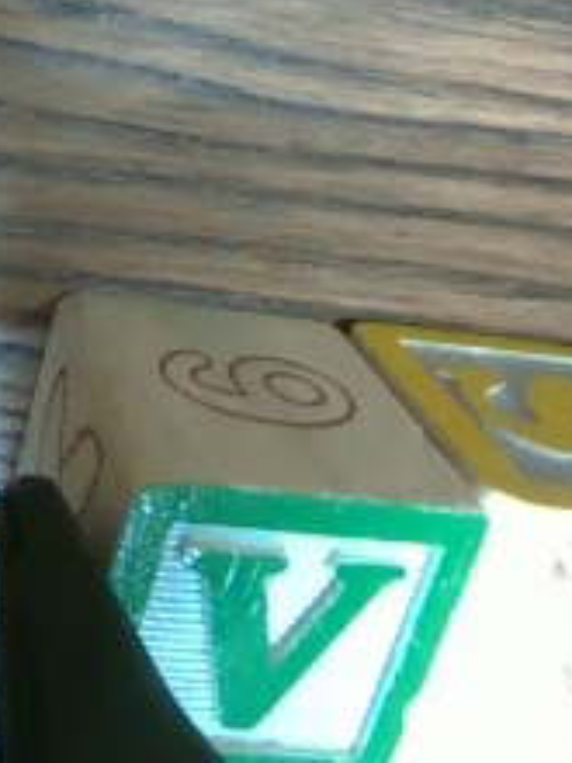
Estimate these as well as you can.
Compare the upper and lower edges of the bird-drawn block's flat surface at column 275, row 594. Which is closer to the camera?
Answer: Upper.
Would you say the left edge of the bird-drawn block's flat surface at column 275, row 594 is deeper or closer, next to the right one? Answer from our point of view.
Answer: Closer.
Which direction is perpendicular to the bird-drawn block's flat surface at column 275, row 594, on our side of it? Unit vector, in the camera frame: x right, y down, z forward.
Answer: (0.33, 0.43, -0.84)
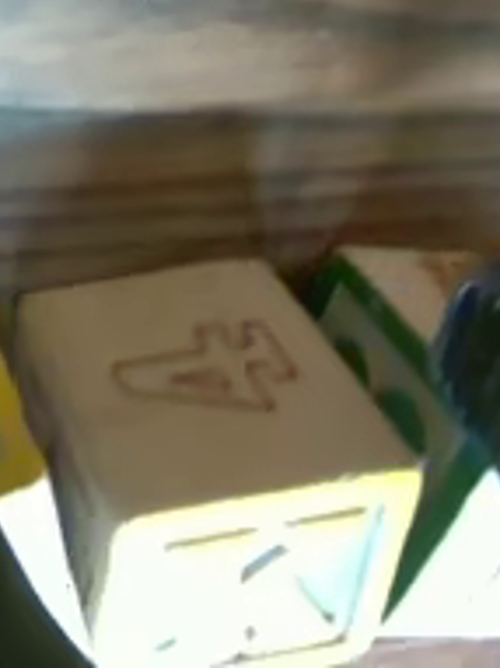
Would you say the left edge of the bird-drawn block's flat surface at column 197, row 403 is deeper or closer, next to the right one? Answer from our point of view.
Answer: Closer.
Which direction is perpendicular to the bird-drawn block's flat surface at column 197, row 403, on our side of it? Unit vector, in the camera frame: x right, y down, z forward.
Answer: (0.16, -0.68, -0.72)
